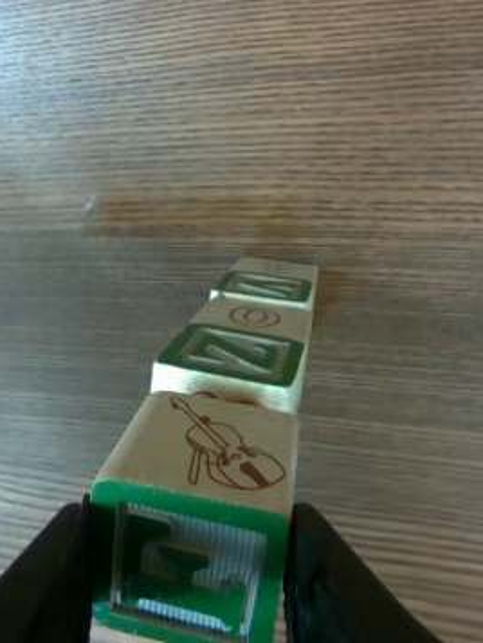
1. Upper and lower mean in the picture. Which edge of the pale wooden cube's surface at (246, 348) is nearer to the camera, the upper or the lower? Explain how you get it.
Normal (right, down, forward): x=0.10, y=-0.94, z=-0.33
Result: lower
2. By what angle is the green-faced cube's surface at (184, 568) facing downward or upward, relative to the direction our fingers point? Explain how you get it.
Normal (right, down, forward): x=-0.12, y=0.16, z=-0.98
Fingers: x=-0.07, y=-0.42, z=0.90
Result: up by 16°
